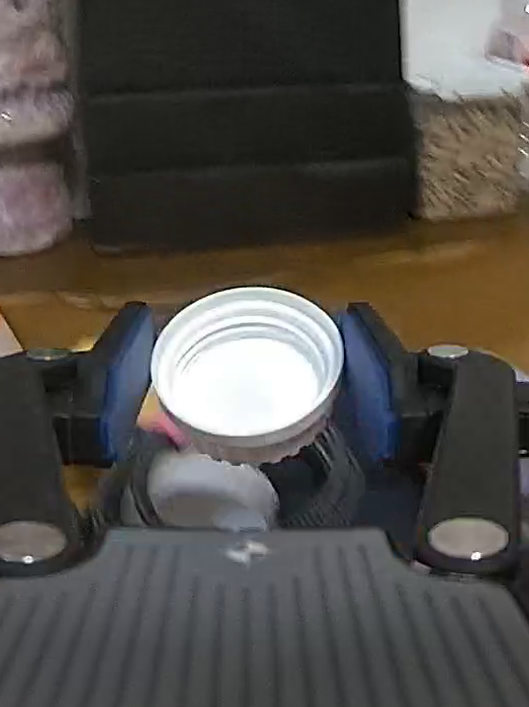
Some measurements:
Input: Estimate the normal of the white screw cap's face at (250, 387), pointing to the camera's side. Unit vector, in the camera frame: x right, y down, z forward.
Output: [-0.07, -0.53, -0.84]
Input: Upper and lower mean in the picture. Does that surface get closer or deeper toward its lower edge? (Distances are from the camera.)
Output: closer
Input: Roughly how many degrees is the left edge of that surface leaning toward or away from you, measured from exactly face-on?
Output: 6° away from me
